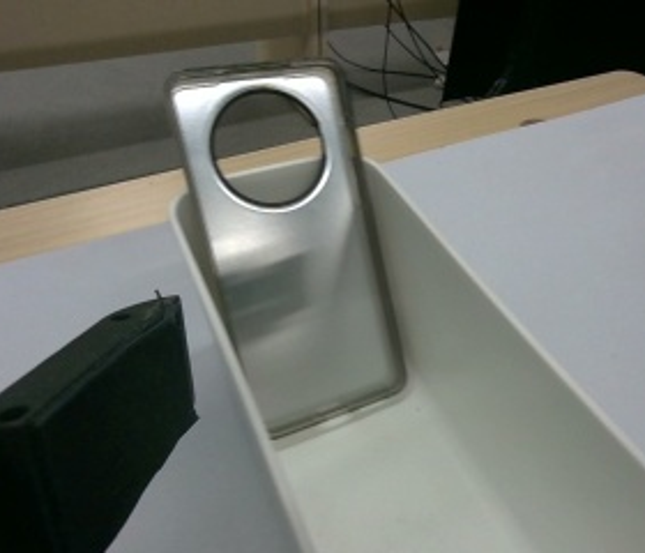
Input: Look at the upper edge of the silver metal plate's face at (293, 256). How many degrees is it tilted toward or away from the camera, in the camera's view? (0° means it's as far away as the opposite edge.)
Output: toward by 2 degrees
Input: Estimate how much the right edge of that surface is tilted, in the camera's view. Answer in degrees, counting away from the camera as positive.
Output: 12
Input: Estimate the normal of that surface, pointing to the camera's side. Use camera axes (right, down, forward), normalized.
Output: [0.26, 0.06, -0.96]
